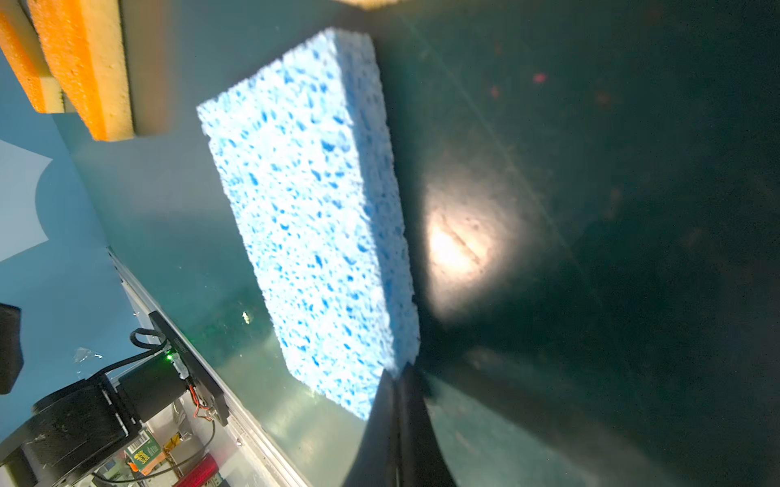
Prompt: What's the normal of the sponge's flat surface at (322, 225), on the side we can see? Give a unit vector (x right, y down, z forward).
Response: [-0.55, 0.38, -0.74]

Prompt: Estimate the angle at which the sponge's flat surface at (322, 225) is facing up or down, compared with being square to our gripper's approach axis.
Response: 4° up

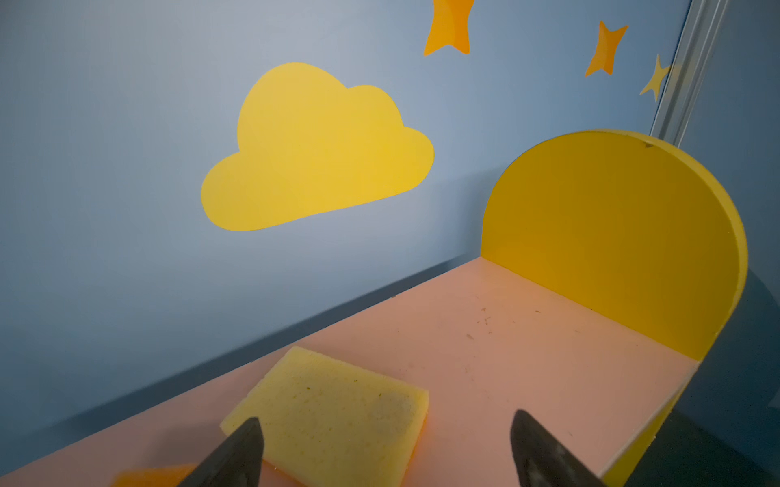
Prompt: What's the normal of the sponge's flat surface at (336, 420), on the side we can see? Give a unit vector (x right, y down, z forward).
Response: [-0.09, -0.86, -0.51]

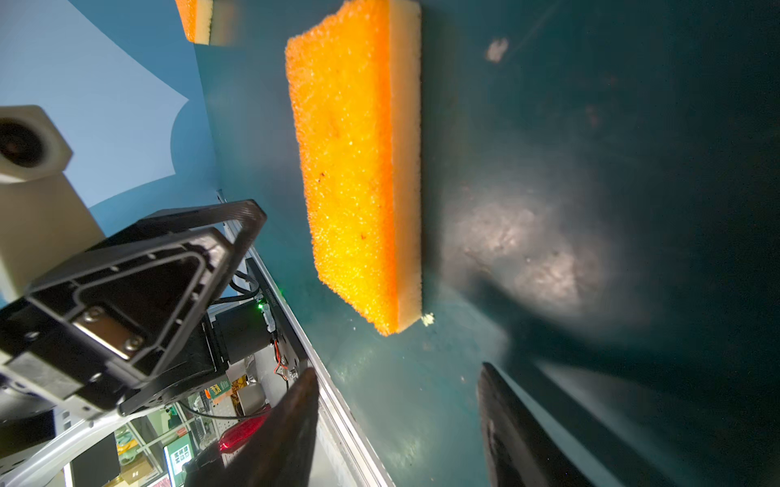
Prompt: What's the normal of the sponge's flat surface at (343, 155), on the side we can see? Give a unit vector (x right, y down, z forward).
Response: [-0.74, 0.29, -0.61]

